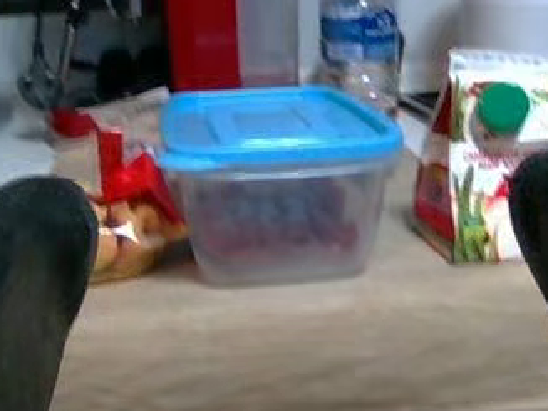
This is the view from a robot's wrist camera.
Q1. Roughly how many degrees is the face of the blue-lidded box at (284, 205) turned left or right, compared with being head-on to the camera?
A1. right by 9 degrees

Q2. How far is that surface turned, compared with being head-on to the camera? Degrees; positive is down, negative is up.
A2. 33

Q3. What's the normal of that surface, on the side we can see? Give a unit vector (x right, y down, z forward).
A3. (0.12, 0.55, -0.83)

